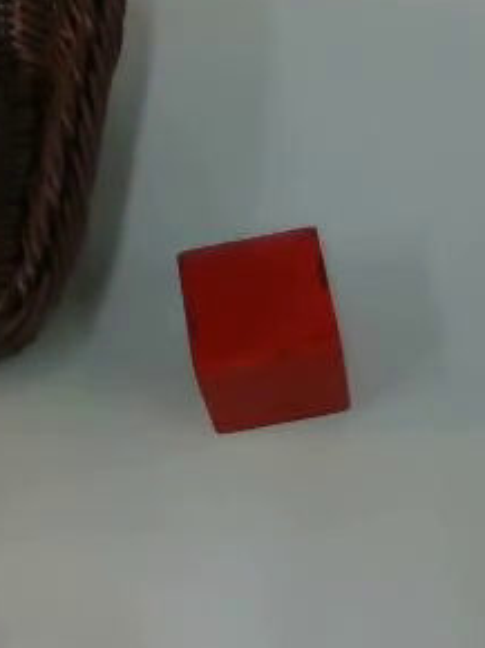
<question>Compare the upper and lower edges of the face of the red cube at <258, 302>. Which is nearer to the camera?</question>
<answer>the lower edge</answer>
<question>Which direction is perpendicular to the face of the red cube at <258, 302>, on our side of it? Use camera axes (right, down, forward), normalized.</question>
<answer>[-0.14, -0.49, -0.86]</answer>
